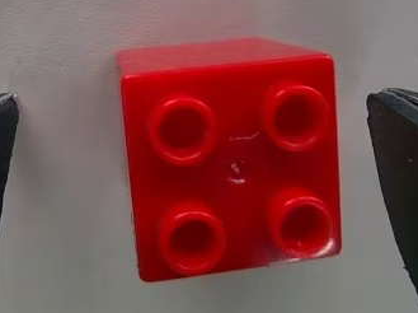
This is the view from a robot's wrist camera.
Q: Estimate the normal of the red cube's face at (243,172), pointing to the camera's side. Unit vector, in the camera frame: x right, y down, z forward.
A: [0.22, 0.26, -0.94]
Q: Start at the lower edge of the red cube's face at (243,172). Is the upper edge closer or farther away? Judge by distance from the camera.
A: closer
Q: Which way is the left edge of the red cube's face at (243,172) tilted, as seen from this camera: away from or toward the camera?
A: toward the camera
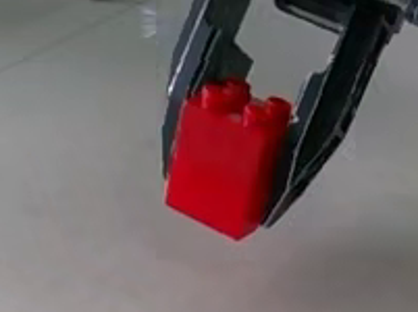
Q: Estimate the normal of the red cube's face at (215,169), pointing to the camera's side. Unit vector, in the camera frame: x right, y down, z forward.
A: [-0.41, 0.13, -0.90]
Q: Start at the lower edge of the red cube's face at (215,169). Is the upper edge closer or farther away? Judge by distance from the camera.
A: closer
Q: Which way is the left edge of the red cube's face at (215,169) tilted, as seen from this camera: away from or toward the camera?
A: away from the camera
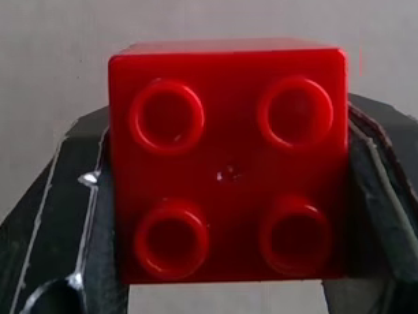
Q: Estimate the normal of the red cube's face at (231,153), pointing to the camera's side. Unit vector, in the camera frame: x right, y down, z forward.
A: [0.02, 0.18, -0.98]
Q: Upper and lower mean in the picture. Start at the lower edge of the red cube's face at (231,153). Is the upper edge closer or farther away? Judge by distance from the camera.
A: closer
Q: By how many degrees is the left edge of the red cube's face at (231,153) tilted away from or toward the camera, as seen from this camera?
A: toward the camera by 4°
